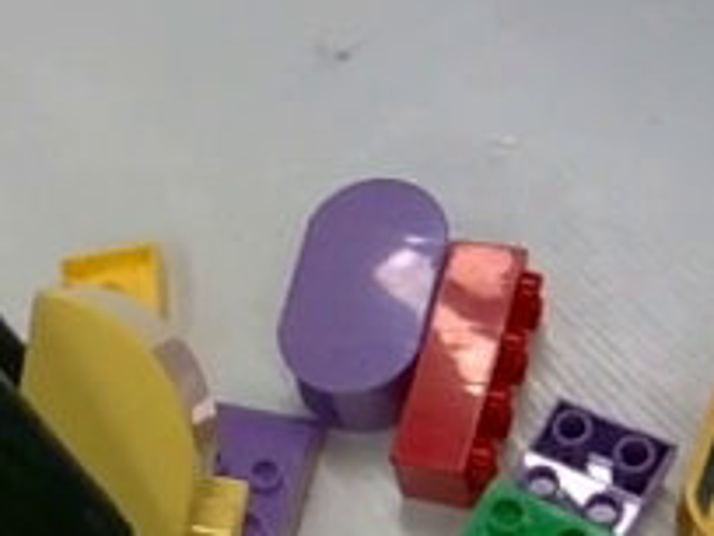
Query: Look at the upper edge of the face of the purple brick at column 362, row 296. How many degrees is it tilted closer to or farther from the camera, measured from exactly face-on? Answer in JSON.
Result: {"direction": "farther", "degrees": 25}
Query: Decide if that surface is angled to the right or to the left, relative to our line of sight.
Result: Left
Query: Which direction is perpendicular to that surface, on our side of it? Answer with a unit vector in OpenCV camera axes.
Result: x=-0.14, y=-0.43, z=-0.89
